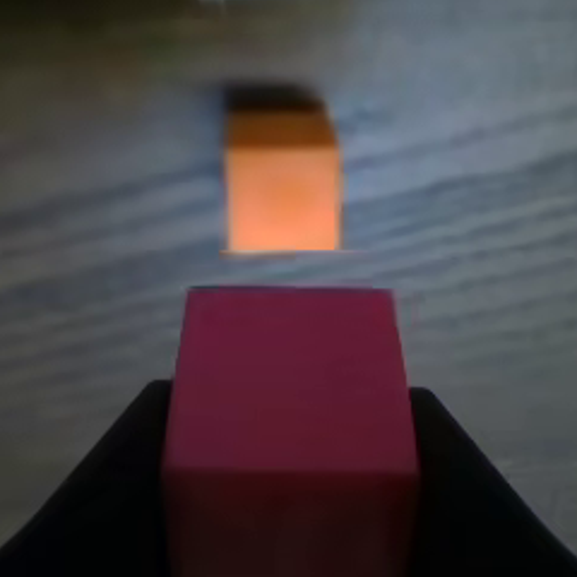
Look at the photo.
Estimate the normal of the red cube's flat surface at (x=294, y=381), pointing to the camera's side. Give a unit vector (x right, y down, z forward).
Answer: [0.07, -0.65, -0.76]
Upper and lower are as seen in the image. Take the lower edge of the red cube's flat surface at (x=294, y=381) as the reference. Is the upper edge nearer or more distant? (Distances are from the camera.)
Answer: more distant
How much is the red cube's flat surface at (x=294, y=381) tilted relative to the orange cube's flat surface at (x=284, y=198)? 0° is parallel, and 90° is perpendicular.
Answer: 71 deg
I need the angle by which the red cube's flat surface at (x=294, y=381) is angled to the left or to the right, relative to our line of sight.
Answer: to the right by 5 deg
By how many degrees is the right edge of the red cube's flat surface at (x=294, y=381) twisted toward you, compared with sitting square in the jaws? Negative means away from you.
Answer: -5
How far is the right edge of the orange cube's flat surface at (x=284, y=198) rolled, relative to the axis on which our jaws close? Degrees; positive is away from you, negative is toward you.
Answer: 6
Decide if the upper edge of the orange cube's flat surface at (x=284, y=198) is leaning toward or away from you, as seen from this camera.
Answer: toward me
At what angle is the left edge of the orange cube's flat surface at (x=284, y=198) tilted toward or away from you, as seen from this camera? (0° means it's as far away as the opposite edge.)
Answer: toward me by 3 deg
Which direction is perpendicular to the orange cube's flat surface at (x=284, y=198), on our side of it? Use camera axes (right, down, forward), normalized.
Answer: [0.06, 0.51, -0.86]
